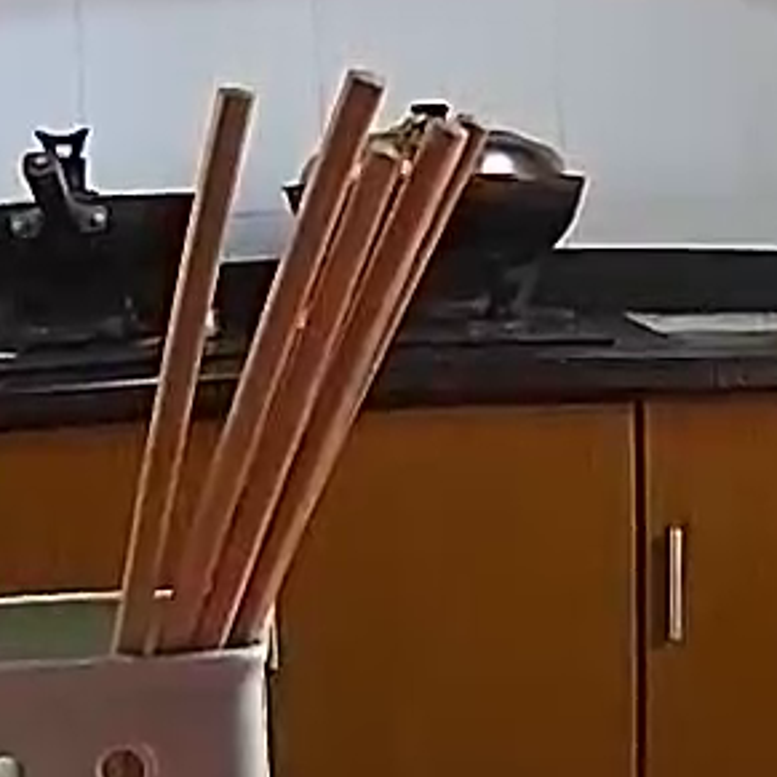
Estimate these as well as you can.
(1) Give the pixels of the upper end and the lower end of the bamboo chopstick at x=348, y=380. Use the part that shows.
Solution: x=466, y=115 and x=236, y=648
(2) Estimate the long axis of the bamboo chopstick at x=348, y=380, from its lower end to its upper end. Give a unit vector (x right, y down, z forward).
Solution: x=0.37, y=-0.85, z=-0.38
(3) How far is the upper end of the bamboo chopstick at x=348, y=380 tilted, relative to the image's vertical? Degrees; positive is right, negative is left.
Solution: 23
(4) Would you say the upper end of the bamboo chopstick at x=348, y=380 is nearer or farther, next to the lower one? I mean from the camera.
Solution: Nearer
